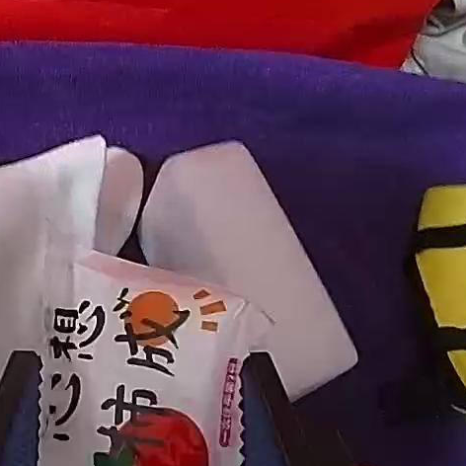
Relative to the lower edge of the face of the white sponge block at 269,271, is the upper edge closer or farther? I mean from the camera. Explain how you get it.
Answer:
Normal (right, down, forward): (0.34, -0.46, -0.82)
Result: farther
